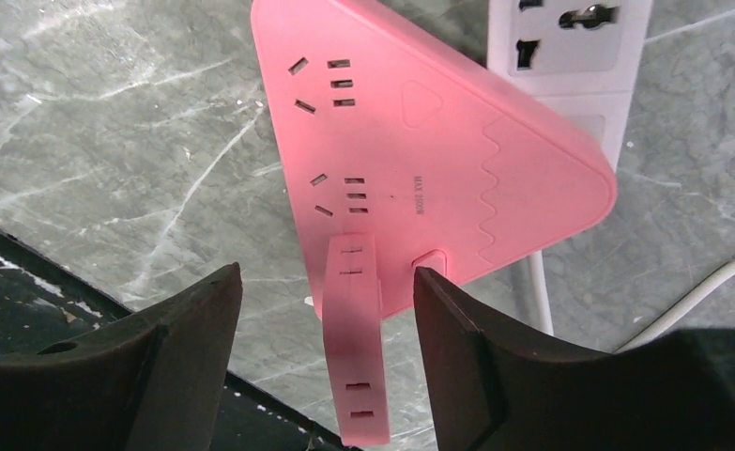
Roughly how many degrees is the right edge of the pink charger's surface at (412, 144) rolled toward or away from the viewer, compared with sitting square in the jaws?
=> 9 deg toward the viewer
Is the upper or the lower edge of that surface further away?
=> the lower edge
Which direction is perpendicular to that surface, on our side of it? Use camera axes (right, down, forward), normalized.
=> [-0.12, 0.51, -0.85]
